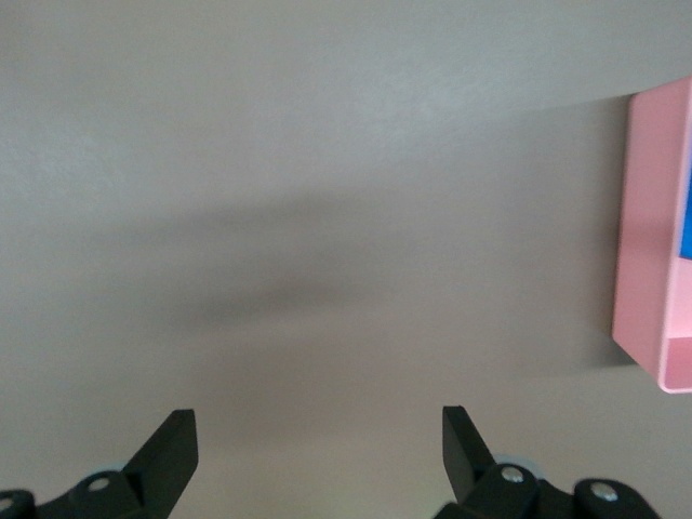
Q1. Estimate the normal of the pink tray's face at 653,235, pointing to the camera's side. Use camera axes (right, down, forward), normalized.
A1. x=-0.99, y=0.07, z=0.11

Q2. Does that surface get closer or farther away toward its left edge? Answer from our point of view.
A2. farther away

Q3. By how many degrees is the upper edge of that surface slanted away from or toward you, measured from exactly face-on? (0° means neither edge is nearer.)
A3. toward me by 6 deg

